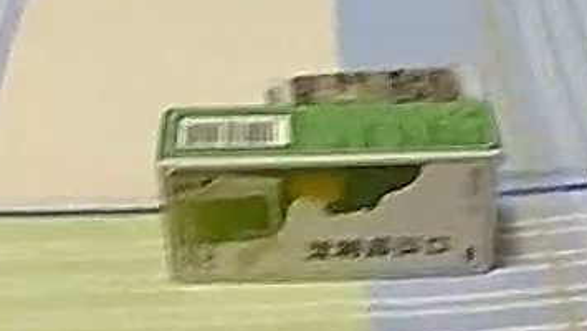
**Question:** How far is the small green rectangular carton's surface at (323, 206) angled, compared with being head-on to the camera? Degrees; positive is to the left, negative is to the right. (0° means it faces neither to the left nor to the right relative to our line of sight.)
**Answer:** -3

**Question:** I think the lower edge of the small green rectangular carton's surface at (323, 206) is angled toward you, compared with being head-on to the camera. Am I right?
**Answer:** no

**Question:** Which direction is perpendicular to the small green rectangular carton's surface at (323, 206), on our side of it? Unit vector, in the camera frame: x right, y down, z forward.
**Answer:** [0.02, 0.59, -0.81]

